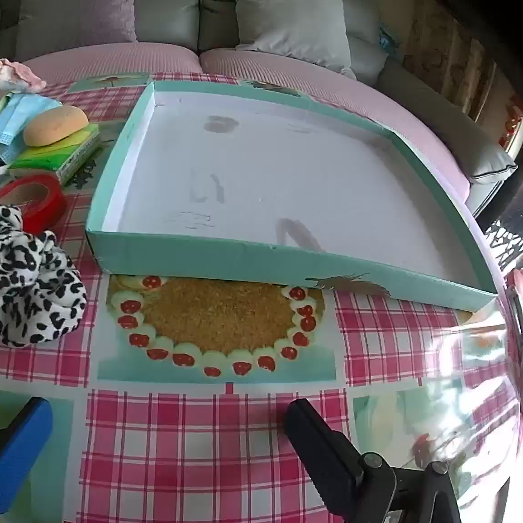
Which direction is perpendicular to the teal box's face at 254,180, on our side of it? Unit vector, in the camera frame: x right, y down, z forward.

[0.26, -0.60, -0.76]

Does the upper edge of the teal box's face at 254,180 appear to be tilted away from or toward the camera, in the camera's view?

Away from the camera

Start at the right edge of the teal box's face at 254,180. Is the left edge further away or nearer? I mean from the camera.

Nearer

